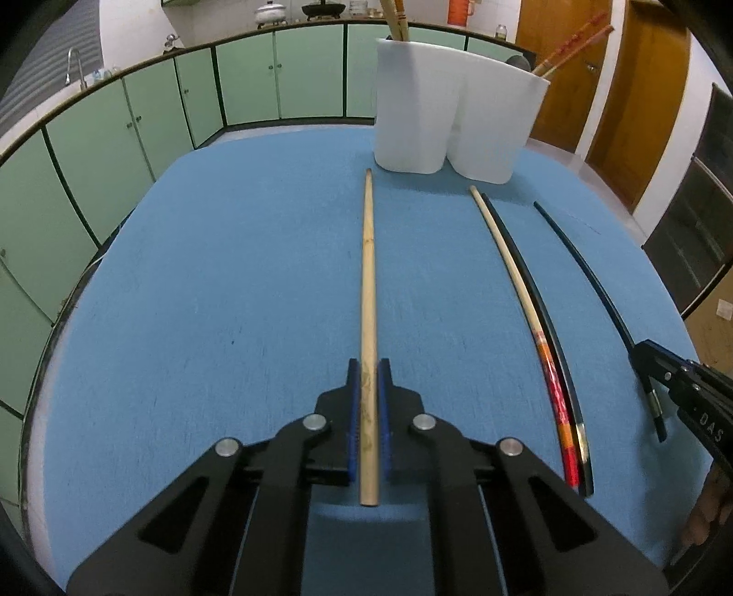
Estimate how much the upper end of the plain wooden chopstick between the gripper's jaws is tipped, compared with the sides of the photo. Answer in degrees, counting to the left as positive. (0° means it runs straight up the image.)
0
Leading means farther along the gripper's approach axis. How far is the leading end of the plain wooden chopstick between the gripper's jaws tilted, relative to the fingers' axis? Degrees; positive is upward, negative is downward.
38
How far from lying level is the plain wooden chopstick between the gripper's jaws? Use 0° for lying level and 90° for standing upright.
0°
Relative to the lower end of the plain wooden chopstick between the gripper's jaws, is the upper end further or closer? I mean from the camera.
Further
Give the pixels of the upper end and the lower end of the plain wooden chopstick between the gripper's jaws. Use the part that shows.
column 367, row 169 and column 369, row 505
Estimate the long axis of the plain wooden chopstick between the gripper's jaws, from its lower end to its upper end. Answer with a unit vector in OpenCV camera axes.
[0.00, -0.79, 0.61]
